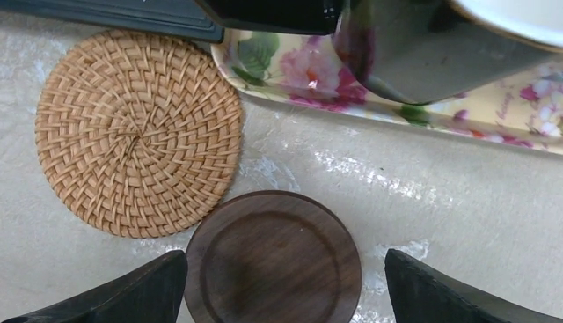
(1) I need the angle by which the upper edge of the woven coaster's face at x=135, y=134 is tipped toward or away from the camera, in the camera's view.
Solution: 4° away.
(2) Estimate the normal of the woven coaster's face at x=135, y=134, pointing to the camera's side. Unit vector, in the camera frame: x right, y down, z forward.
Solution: (-0.01, -0.01, -1.00)
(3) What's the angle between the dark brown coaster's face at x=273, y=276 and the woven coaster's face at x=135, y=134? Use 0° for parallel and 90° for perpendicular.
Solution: 2°.
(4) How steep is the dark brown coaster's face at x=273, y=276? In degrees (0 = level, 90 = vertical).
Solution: 2°.
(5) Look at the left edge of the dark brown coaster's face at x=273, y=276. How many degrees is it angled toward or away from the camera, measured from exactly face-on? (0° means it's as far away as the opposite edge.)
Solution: 2° away.
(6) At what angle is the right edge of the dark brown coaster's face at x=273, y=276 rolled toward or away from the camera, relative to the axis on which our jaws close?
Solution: 1° away.
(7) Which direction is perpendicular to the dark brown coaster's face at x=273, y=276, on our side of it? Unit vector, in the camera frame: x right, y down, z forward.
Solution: (-0.01, -0.04, -1.00)
